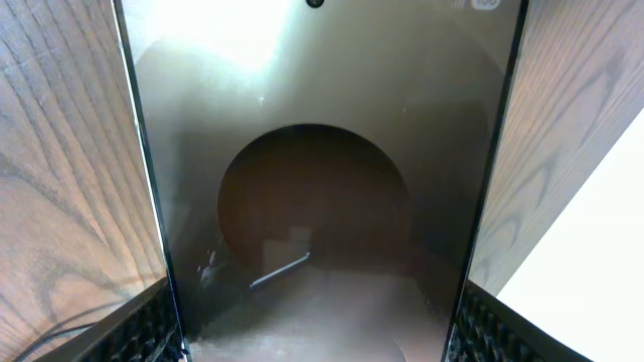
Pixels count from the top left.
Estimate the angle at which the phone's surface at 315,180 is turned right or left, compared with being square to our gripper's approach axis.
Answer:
1 degree left.
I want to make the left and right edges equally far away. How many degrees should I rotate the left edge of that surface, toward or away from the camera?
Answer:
Turn it 3 degrees toward the camera.
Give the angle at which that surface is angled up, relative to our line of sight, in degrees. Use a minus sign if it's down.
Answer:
-21
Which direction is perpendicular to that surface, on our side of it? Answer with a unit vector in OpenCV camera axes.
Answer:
(-0.03, 0.36, -0.93)
